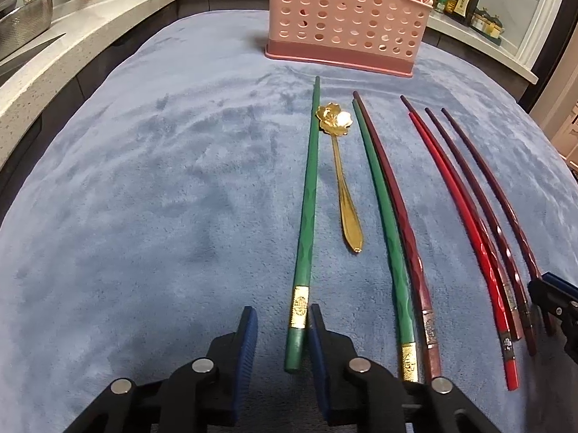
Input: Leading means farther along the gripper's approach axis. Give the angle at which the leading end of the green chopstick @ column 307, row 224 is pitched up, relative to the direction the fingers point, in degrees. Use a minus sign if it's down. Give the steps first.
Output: Ends: upper column 317, row 76; lower column 292, row 372
Axis, lower to upper (right, down, forward): x=0.11, y=-0.82, z=0.57
Fingers: x=-0.04, y=-0.17, z=0.98
Result: 46
